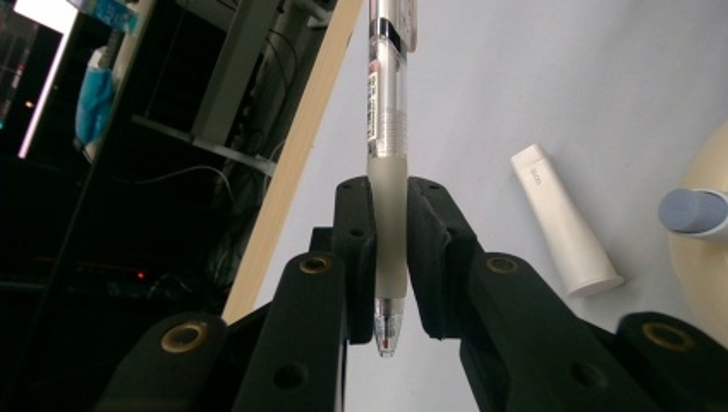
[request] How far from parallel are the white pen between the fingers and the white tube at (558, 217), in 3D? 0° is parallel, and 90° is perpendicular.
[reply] 31°.
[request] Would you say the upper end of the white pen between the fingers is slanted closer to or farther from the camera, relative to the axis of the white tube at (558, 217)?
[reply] Closer to the camera.
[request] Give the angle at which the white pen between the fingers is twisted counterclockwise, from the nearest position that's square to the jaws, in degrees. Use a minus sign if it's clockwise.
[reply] 1
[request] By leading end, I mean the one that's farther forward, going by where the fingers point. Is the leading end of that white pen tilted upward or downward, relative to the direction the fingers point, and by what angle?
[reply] 70° upward.
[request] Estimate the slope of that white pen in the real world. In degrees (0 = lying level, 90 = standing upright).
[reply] 13°.
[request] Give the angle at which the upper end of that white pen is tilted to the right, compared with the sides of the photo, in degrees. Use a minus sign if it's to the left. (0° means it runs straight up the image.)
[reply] -1
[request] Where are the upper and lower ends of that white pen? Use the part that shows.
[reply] (386, 0) and (391, 356)
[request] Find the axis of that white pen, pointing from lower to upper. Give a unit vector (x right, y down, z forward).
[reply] [-0.01, -1.00, 0.04]
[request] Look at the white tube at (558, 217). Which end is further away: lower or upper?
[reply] The upper end.
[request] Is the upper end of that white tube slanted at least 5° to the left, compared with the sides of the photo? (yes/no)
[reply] Yes.
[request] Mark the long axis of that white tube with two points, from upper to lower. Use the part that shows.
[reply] (522, 150) and (597, 291)
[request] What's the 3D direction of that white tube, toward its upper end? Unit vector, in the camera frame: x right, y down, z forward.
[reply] [-0.19, -0.84, 0.51]
